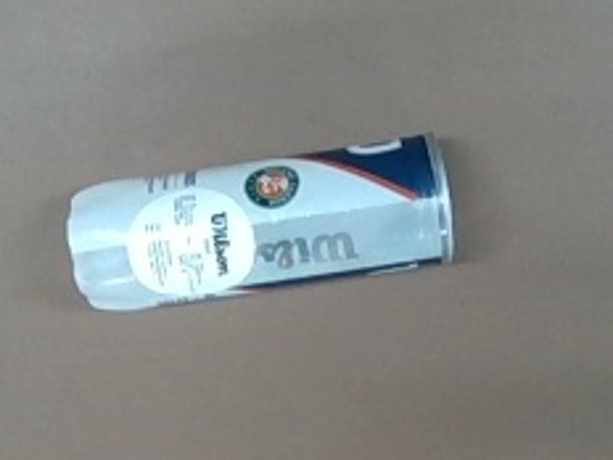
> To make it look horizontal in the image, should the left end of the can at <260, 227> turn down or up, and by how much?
turn it up by 8 degrees
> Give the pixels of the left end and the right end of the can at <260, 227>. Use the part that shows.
<70, 253> and <450, 200>
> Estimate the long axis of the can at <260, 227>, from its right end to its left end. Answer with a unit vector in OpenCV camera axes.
x=-0.99, y=0.14, z=-0.03
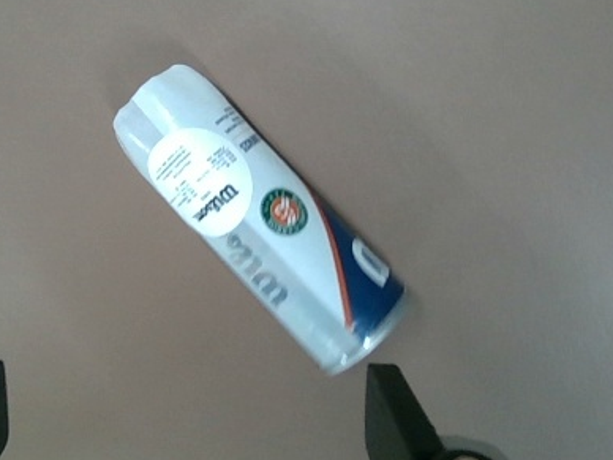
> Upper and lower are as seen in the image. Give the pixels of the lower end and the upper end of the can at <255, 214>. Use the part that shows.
<377, 345> and <138, 89>
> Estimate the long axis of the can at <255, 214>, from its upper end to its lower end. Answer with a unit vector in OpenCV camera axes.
x=0.68, y=0.73, z=0.12
